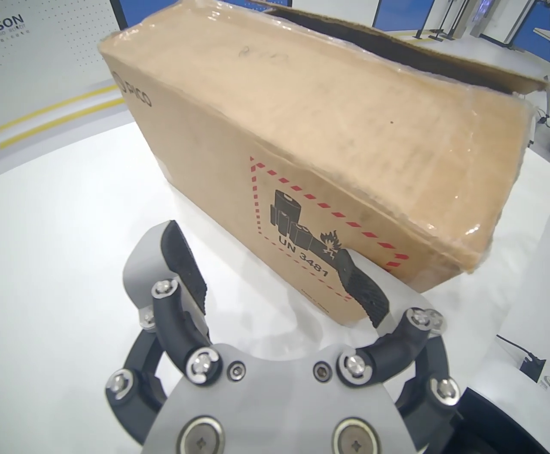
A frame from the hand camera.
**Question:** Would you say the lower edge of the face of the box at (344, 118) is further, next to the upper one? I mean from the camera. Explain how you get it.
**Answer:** Normal (right, down, forward): [-0.06, -0.41, -0.91]
Result: No.

